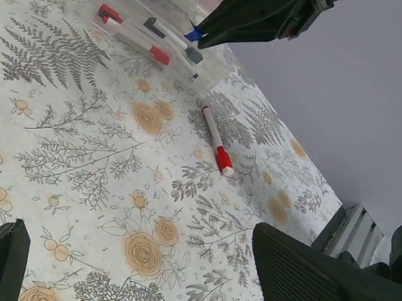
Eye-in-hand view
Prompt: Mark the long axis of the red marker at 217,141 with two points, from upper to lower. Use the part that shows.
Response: 205,106 and 228,176

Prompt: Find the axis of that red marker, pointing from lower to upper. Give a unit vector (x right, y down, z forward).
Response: x=-0.23, y=-0.77, z=0.59

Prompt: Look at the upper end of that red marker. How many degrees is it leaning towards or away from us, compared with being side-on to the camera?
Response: 37 degrees away

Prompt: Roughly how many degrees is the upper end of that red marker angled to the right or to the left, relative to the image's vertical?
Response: 18 degrees left

